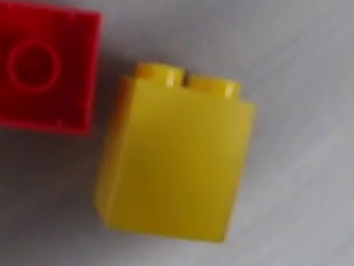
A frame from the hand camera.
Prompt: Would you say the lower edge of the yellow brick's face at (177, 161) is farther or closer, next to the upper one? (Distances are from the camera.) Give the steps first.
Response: Normal (right, down, forward): x=0.23, y=0.13, z=-0.96
Result: Farther.

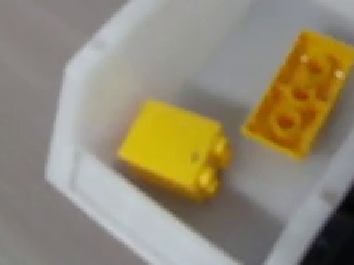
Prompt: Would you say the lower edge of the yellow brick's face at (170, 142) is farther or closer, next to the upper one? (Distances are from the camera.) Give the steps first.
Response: Normal (right, down, forward): x=-0.16, y=-0.33, z=-0.93
Result: Closer.

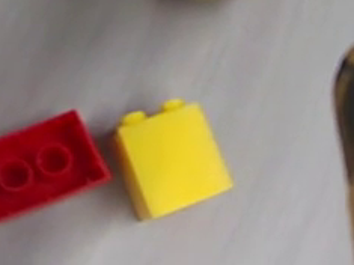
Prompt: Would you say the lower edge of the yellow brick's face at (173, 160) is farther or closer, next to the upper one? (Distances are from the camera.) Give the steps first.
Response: Normal (right, down, forward): x=0.17, y=-0.19, z=-0.97
Result: Closer.

